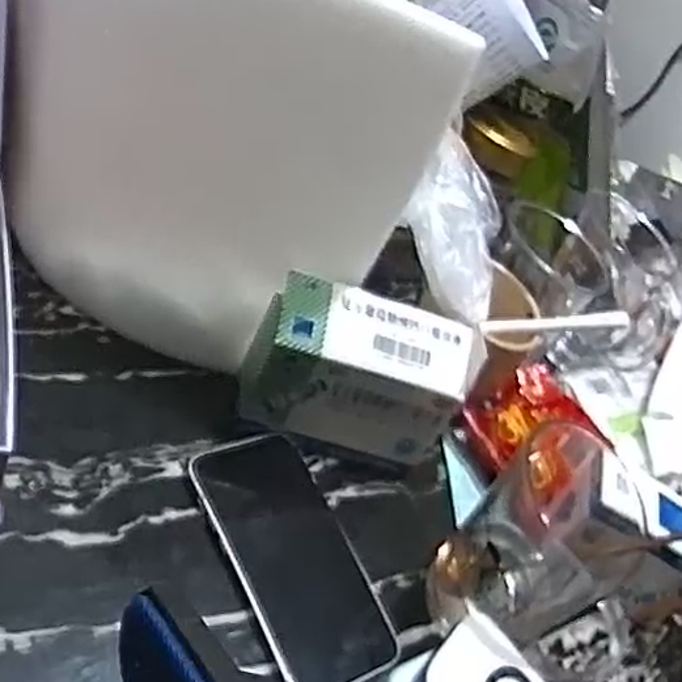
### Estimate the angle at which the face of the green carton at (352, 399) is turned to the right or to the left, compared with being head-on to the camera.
5 degrees right

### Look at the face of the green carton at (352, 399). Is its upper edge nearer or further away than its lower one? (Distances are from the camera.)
nearer

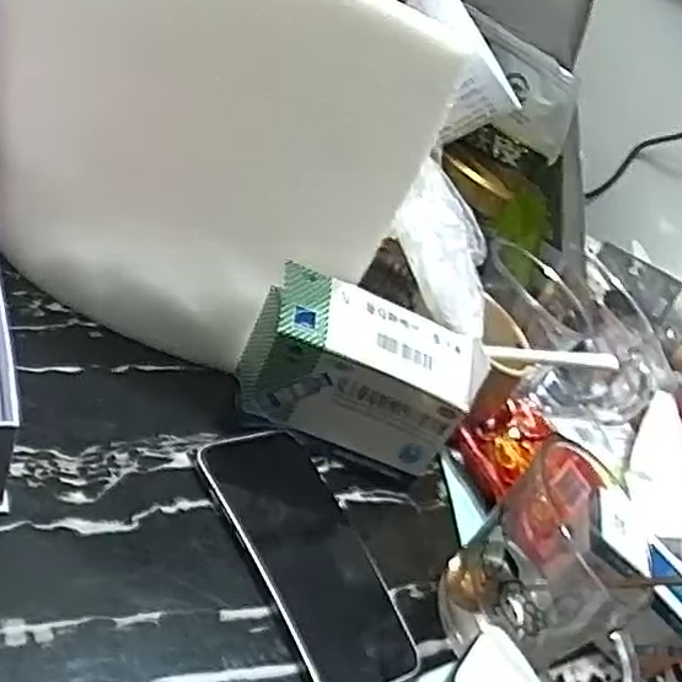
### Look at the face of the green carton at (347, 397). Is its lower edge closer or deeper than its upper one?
deeper

